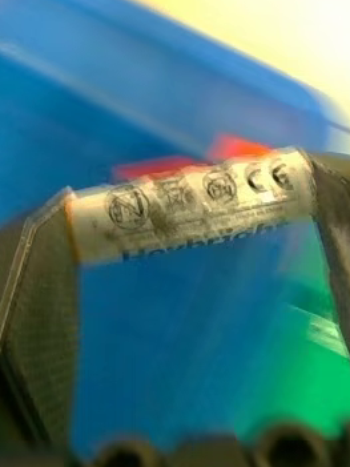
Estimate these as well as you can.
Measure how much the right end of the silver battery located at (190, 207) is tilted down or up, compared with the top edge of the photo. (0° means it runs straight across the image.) 12° up
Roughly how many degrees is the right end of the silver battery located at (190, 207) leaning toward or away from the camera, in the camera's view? 2° away
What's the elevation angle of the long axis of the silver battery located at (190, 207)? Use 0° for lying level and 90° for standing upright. 18°
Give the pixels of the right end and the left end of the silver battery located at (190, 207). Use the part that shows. (313, 179) and (70, 233)
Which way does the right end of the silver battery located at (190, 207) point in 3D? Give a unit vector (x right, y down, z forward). [0.98, -0.22, -0.01]
